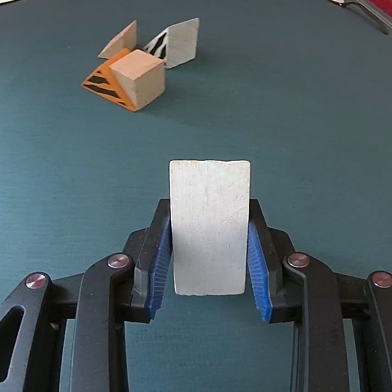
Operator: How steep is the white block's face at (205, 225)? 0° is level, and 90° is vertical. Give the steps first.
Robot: Normal (right, down, forward): [-0.03, 0.29, -0.96]
Up: [0.05, -0.48, -0.88]
Result: 46 degrees.
